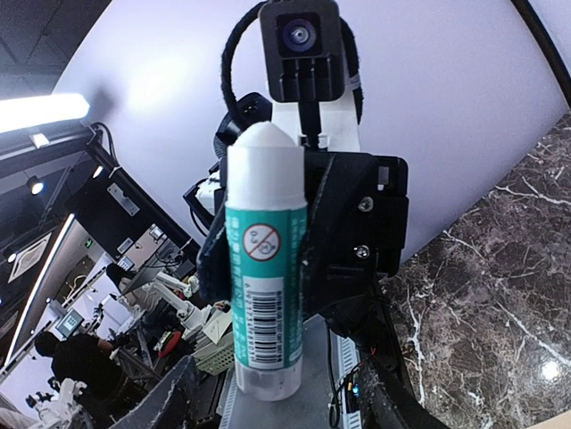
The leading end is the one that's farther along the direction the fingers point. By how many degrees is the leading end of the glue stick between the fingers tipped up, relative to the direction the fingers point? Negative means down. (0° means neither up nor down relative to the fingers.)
75
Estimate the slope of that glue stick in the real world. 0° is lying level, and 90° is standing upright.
47°
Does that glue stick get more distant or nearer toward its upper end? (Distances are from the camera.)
Nearer
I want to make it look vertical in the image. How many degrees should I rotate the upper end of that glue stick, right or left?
Turn it 1° right
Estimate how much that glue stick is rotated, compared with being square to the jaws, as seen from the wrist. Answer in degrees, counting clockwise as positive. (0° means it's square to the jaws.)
0
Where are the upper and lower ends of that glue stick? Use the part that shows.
[263, 121] and [268, 401]
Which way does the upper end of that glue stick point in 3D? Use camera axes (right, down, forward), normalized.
x=0.00, y=-0.98, z=-0.19
